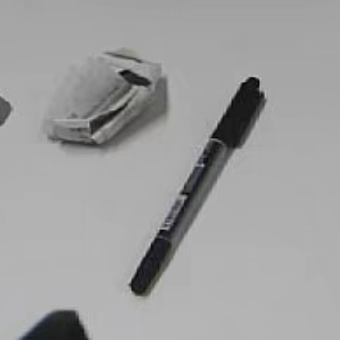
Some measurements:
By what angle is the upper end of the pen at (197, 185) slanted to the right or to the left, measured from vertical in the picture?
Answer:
To the right by 30°.
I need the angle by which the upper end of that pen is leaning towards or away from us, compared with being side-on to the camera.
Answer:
Away from us by 32°.
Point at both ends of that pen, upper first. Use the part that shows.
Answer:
(258, 80) and (134, 292)
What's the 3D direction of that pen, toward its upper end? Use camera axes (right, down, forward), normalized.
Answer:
[0.45, -0.73, 0.52]
